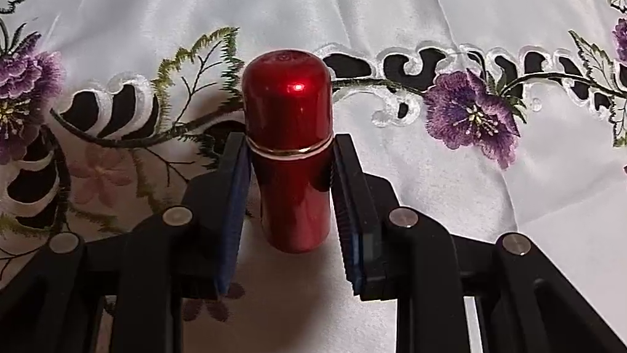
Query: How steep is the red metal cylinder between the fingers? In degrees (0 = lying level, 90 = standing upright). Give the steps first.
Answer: Ends: upper (284, 49); lower (301, 253)
Axis, lower to upper (right, down, forward): x=-0.05, y=-0.81, z=-0.59
Up: x=0.19, y=-0.25, z=-0.95
Result: 49 degrees
